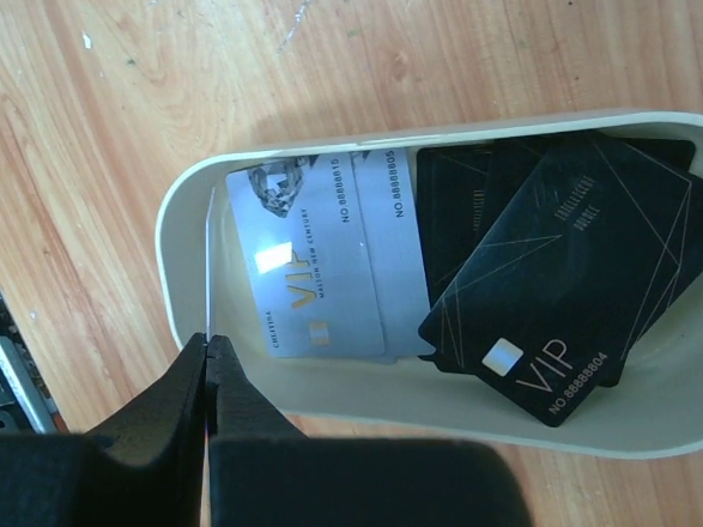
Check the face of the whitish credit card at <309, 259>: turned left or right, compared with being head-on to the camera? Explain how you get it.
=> Normal (right, down, forward): [-0.23, 0.31, -0.92]
Result: left
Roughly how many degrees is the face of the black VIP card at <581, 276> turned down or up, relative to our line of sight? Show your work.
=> Normal (right, down, forward): [-0.26, 0.04, -0.96]
Result: down by 4 degrees
